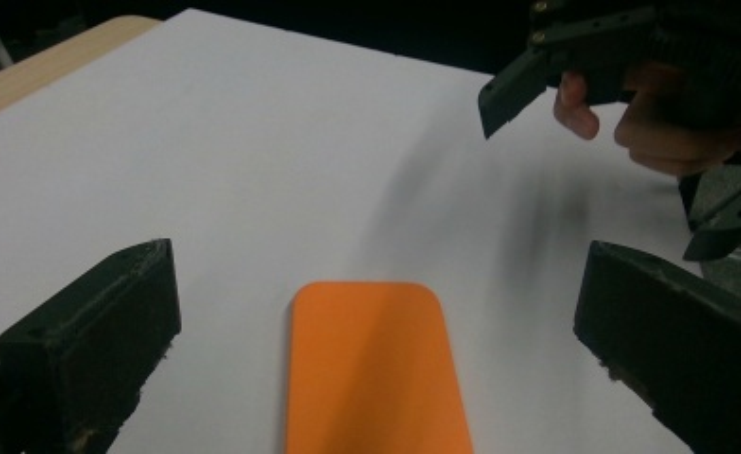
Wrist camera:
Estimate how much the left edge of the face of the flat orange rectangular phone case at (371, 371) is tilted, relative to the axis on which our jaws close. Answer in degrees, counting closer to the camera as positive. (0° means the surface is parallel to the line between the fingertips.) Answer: 4
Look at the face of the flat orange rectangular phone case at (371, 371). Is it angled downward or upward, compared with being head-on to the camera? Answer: Upward.
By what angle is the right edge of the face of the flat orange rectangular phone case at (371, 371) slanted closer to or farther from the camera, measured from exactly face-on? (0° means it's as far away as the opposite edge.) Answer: Farther from the camera by 8 degrees.
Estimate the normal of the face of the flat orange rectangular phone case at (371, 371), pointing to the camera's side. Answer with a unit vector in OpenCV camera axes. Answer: (0.12, -0.67, -0.73)
